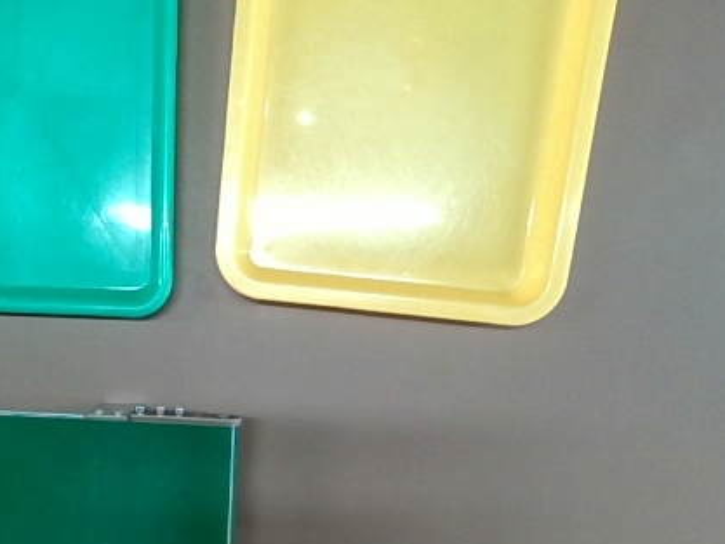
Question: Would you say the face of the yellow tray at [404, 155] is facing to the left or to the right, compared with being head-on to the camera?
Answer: right

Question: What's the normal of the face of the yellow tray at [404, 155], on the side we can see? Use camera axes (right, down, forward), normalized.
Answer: (0.10, -0.04, -0.99)

